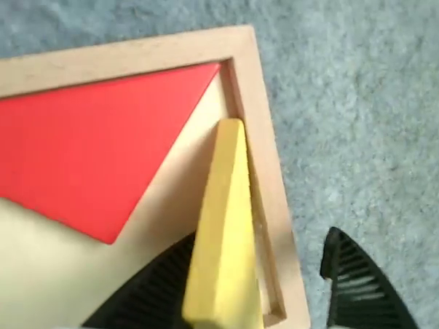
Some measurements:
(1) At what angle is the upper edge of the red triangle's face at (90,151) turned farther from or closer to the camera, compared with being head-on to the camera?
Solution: 4 degrees closer
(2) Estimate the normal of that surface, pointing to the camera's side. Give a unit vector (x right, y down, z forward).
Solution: (0.31, 0.11, -0.95)
